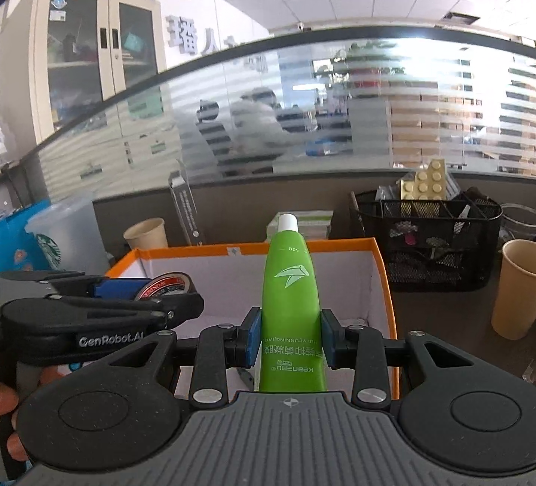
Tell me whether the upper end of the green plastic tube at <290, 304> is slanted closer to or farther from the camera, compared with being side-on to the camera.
Farther

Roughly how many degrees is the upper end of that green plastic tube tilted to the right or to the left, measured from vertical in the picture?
3 degrees left

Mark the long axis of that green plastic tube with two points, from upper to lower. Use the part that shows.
<286, 213> and <294, 393>

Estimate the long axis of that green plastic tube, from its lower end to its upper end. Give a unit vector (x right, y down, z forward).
[0.02, -0.64, 0.77]

